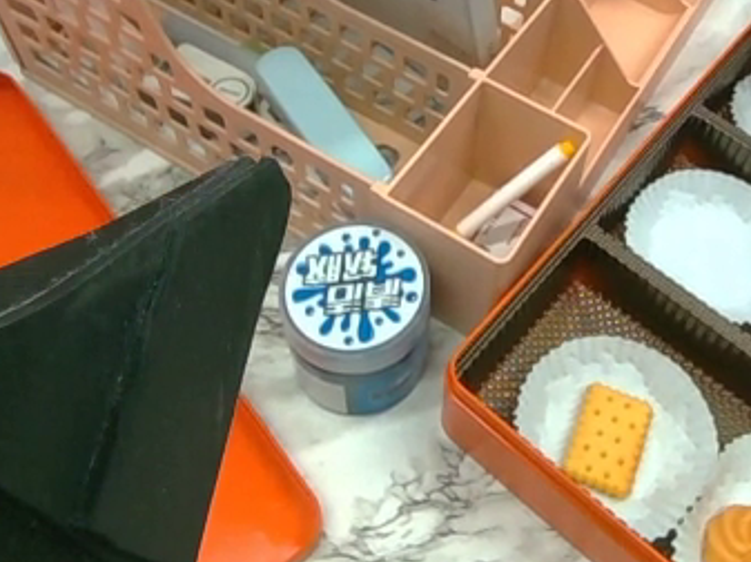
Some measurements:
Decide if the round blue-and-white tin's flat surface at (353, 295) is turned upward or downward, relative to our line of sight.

Upward

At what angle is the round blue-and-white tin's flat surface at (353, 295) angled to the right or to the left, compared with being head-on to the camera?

6° to the left

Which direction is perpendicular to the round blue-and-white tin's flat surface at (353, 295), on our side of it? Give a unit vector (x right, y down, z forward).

[-0.08, -0.43, -0.90]

